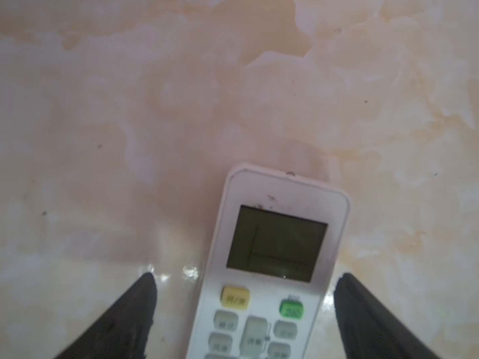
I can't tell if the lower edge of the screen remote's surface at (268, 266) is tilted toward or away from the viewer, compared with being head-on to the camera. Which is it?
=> away
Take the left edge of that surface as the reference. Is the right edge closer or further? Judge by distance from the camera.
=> further
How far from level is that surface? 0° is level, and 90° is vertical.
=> 2 deg
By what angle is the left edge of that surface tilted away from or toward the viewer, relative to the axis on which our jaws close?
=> toward by 7 deg
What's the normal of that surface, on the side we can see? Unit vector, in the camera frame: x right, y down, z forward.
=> x=0.10, y=0.25, z=-0.96
